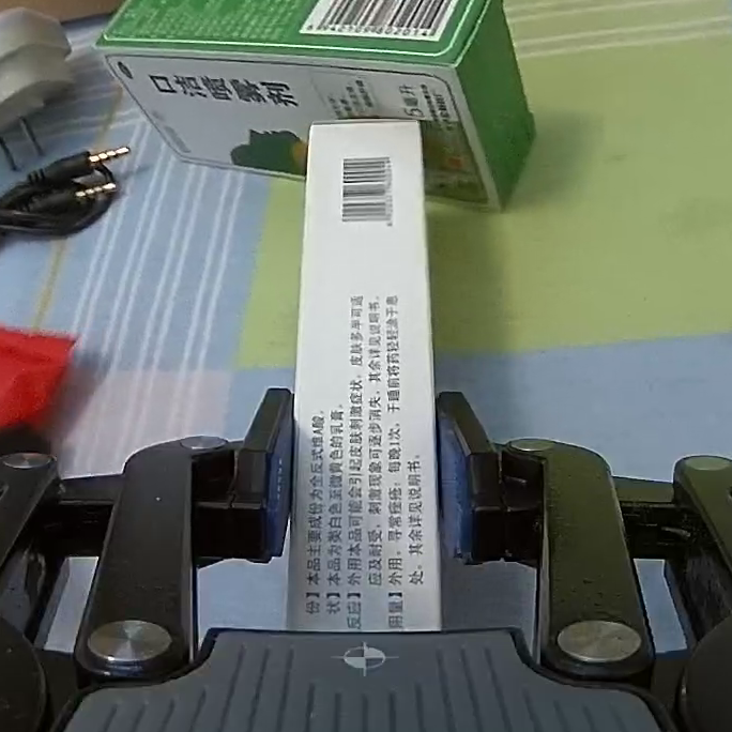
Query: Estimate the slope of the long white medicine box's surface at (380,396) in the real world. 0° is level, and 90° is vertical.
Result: 13°.
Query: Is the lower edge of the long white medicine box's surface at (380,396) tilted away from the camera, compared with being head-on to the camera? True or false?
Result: False.
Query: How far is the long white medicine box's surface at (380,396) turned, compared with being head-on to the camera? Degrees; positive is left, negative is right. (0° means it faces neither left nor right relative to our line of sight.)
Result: 4
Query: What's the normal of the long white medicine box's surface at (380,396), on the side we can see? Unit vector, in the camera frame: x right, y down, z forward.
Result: x=-0.08, y=-0.42, z=-0.90
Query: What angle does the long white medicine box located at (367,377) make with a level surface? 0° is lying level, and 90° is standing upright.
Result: 2°.
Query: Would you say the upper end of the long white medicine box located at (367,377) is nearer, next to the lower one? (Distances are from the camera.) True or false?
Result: False.
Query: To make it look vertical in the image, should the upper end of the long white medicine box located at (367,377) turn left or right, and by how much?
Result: Turn it 1° right.
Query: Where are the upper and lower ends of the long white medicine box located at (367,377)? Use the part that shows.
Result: (363,120) and (371,632)
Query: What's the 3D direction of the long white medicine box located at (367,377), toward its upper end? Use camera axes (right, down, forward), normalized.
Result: x=-0.01, y=-0.90, z=0.43
